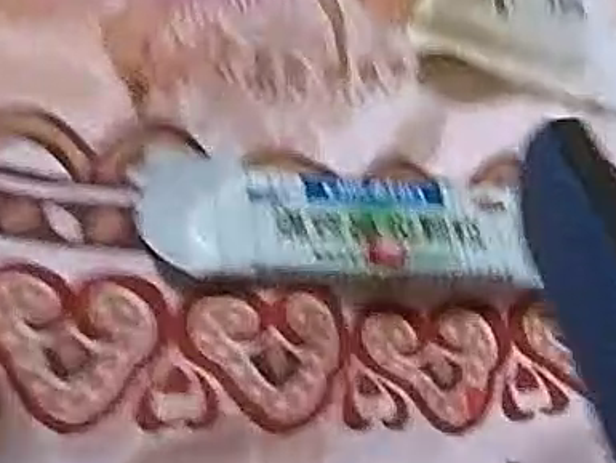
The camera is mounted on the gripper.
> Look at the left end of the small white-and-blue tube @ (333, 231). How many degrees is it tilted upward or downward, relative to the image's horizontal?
5 degrees up
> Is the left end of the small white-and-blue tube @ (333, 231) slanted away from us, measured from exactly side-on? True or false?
false
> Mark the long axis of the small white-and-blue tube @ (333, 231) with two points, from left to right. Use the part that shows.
(123, 208) and (544, 244)
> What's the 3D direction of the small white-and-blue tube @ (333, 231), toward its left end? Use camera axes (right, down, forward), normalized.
x=-0.95, y=-0.10, z=-0.30
